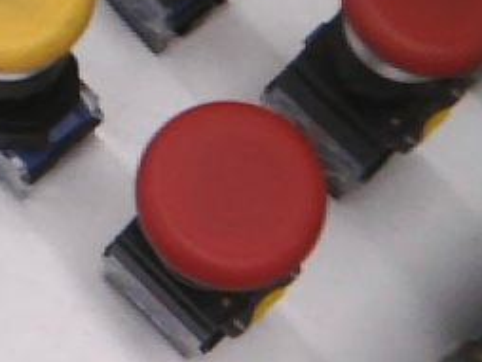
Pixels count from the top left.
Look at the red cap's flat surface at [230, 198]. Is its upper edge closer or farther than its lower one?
farther
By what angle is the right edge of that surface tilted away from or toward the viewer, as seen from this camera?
away by 10°
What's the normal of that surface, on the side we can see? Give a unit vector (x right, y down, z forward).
[0.17, -0.37, -0.91]
